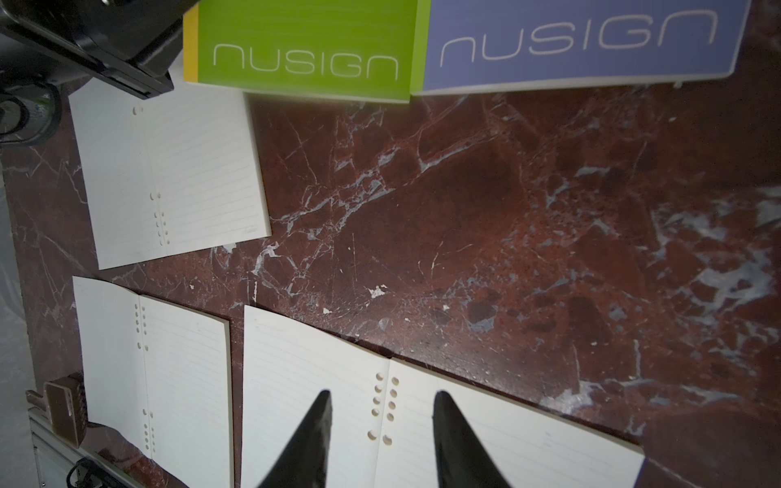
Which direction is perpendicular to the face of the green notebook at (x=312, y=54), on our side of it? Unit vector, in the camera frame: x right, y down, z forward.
(0.01, 0.19, -0.98)
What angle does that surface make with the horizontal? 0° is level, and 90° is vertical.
22 deg
